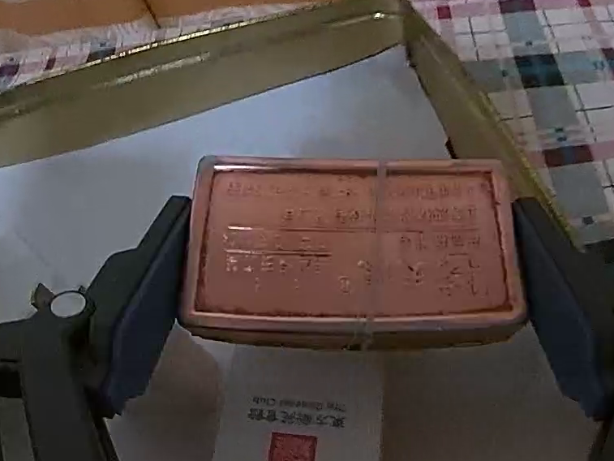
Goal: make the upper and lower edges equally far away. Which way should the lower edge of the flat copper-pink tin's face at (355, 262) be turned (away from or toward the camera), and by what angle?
Turn it 21 deg away from the camera.
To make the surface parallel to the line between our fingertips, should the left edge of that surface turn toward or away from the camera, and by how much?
0 deg.
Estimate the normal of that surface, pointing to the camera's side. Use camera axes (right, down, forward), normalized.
(-0.07, -0.41, -0.91)
